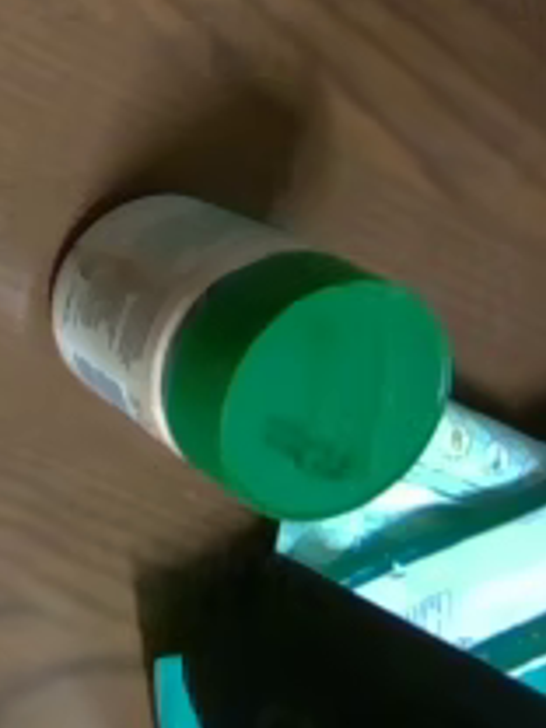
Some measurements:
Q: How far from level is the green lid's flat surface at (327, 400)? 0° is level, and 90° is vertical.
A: 3°.
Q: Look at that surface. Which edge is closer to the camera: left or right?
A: The left edge.
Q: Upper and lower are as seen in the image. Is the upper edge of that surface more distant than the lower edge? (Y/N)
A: N
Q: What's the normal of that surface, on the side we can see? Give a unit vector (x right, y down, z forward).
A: [0.58, 0.35, -0.73]
